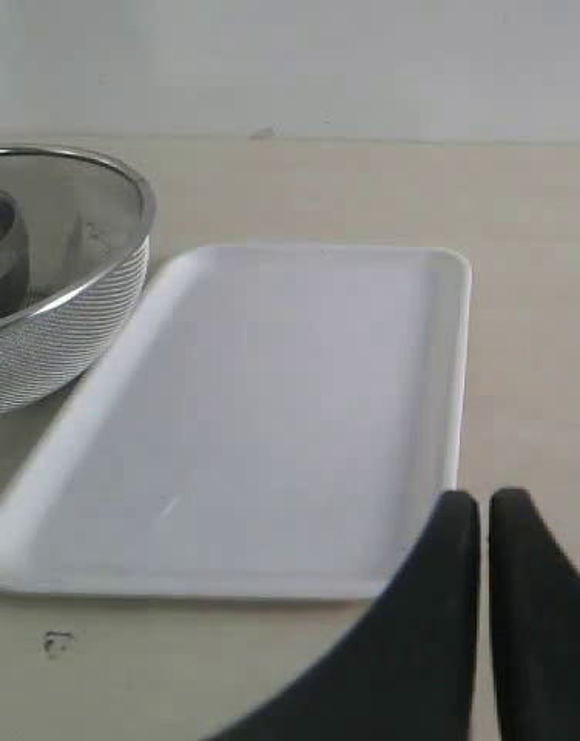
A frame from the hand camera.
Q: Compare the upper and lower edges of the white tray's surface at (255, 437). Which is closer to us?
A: the lower edge
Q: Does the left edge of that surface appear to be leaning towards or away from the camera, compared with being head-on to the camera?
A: away from the camera
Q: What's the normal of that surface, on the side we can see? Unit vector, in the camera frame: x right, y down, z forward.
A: (-0.15, -0.77, -0.62)
